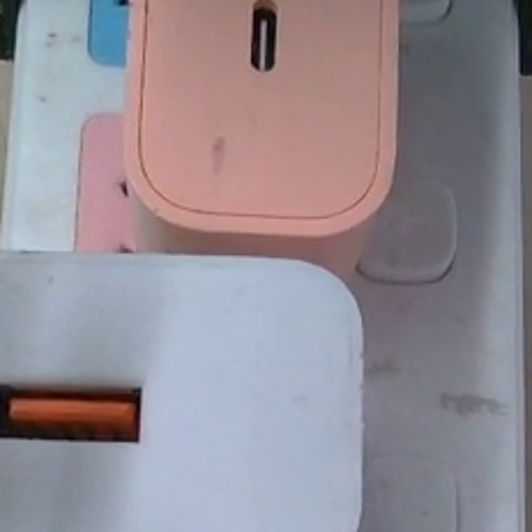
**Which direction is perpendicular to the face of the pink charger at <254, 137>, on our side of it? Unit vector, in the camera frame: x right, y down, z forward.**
(0.07, -0.37, -0.92)

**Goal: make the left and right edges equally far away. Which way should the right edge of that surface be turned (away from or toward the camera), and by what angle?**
Turn it 4° toward the camera.

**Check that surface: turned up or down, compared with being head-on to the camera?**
Up.

